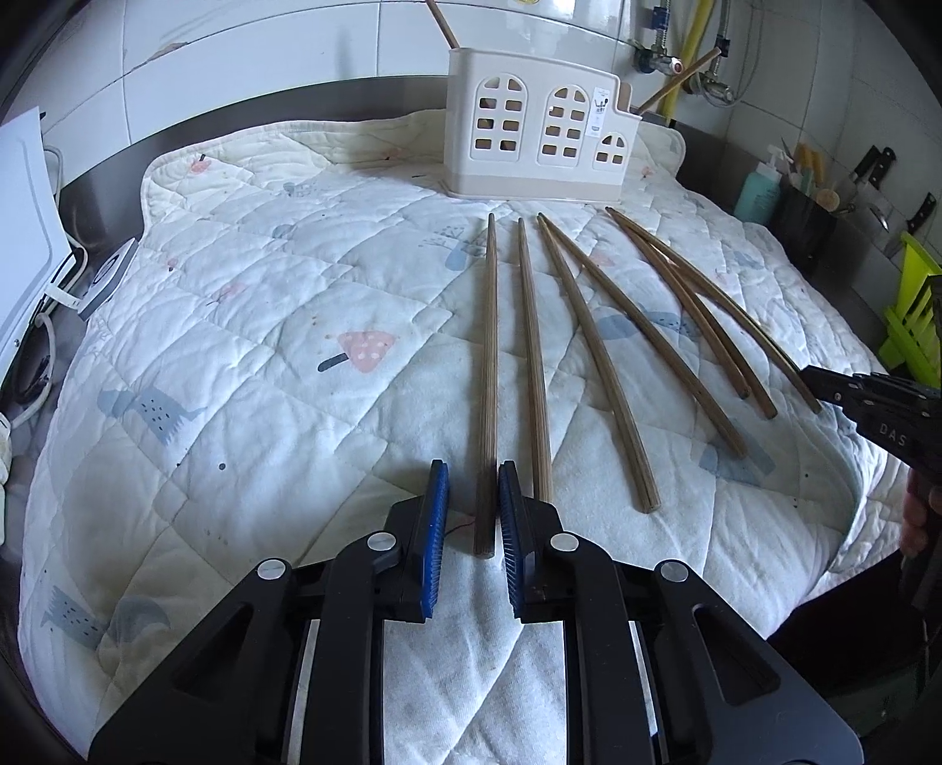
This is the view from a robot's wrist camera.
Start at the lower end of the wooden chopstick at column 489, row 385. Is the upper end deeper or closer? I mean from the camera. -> deeper
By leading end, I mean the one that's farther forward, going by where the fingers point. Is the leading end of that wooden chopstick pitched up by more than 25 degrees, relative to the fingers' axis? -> yes
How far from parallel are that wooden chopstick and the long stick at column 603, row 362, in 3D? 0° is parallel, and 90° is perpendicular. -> 7 degrees
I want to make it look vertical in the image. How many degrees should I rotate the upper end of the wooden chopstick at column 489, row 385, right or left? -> turn it left by 1 degree
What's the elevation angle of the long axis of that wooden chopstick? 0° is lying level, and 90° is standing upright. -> 1 degree
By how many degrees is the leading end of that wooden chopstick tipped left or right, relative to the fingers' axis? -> right by 3 degrees
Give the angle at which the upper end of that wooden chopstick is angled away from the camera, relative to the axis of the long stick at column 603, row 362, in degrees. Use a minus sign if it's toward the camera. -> 1
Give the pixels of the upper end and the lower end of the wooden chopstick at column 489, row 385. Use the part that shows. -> column 491, row 213 and column 484, row 556
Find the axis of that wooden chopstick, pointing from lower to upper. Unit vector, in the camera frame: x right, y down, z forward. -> [0.05, -0.77, 0.64]
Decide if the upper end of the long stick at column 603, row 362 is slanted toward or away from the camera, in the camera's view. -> away from the camera
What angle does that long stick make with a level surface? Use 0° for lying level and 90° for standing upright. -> 0 degrees
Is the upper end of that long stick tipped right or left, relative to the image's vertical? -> left
